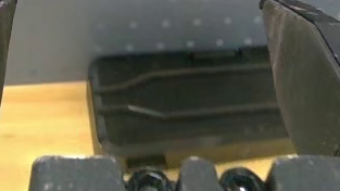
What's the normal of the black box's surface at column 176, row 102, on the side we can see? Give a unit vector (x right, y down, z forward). x=0.18, y=-0.57, z=-0.80
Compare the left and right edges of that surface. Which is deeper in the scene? right
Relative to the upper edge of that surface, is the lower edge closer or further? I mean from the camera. closer
